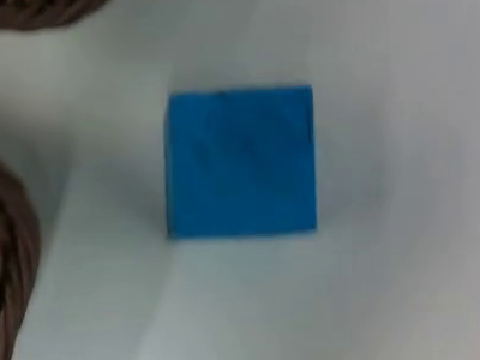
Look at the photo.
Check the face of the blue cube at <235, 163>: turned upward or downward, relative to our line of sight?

Up.

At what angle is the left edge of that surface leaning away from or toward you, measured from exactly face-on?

7 degrees toward.

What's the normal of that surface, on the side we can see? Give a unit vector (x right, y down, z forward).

x=0.13, y=-0.15, z=-0.98

